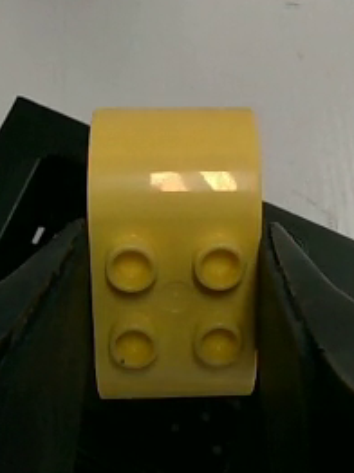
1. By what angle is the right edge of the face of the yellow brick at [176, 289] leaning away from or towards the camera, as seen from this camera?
1° away
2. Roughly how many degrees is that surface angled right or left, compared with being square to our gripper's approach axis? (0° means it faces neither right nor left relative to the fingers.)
5° right
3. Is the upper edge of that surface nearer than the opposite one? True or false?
true
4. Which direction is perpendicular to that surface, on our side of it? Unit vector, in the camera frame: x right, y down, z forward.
[0.02, 0.26, -0.97]
